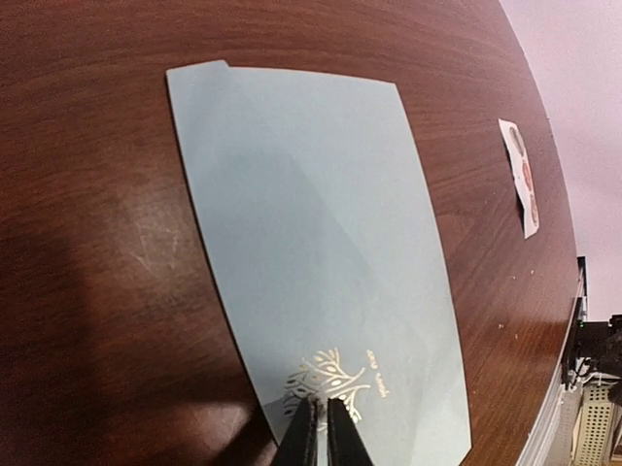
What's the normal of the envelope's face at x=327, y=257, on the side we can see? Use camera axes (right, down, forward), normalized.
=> (0.60, -0.13, -0.79)
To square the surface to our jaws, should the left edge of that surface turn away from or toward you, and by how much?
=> turn it away from me by 39 degrees
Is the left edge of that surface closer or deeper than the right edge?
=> closer
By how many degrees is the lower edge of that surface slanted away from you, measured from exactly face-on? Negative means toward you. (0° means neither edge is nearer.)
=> -6
